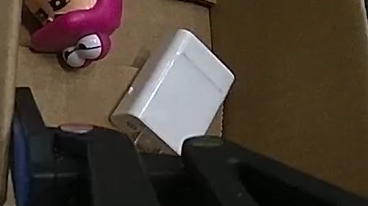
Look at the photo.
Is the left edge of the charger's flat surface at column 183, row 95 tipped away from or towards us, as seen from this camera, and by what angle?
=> Towards by 40°
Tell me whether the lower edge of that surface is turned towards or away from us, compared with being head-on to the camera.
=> Towards
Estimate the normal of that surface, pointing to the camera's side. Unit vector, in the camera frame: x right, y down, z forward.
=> x=0.63, y=-0.16, z=-0.76
